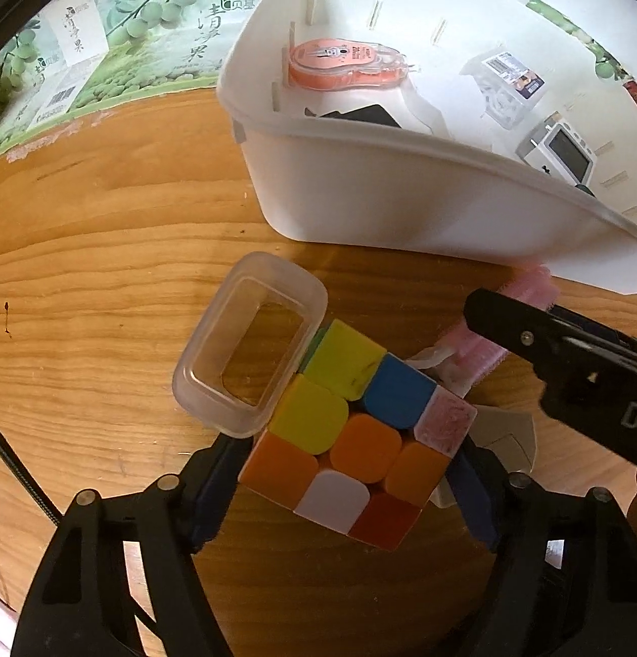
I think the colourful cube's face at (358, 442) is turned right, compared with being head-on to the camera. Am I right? Yes
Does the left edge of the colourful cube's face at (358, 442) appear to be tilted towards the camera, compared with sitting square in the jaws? Yes
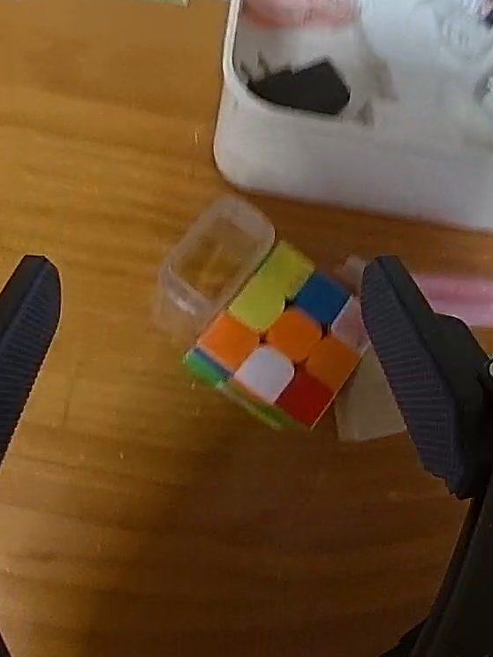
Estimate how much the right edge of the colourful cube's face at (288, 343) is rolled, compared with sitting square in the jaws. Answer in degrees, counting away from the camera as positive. 8
